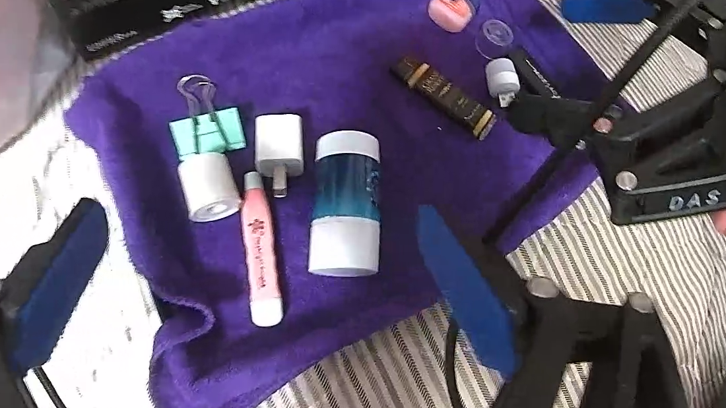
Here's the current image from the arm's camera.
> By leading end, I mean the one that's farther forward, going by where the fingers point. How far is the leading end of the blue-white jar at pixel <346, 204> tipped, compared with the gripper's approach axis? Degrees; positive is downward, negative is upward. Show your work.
Ends: upper <344, 131>; lower <346, 277>
Axis, lower to upper (right, down, forward): x=-0.04, y=-0.96, z=0.27
Fingers: x=-0.23, y=-0.52, z=0.82
Result: -43
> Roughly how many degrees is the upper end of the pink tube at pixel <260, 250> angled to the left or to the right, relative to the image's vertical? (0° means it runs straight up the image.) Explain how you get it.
Ends: upper <252, 172>; lower <268, 327>
Result: Left by 6 degrees
